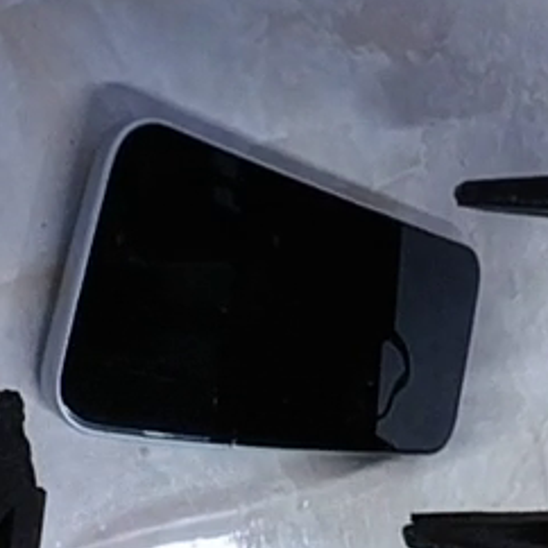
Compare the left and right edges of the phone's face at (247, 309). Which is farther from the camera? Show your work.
Normal (right, down, forward): x=0.67, y=0.11, z=-0.74
Result: Right
